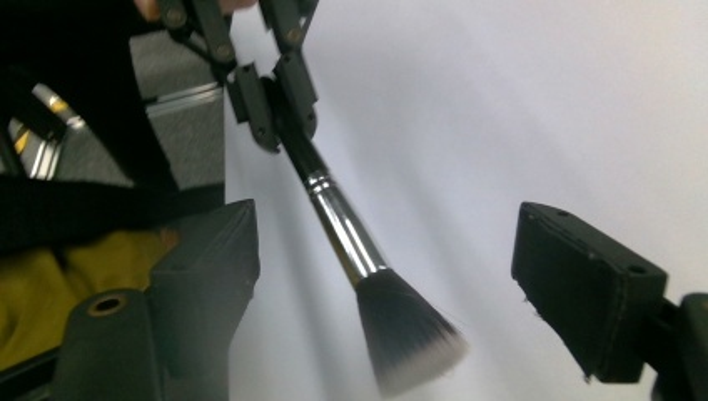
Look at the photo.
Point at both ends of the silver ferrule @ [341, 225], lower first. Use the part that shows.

[371, 277] and [311, 174]

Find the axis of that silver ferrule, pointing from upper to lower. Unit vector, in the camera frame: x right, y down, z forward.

x=0.43, y=0.66, z=-0.62

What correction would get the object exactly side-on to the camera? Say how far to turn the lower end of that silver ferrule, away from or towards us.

turn it 37° away from us

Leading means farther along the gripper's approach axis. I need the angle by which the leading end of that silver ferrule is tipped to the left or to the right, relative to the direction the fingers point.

28° left

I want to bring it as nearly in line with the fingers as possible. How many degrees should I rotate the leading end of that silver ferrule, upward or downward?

turn it 29° down

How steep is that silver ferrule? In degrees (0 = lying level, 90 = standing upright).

8°

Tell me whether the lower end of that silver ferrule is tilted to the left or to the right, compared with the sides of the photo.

right

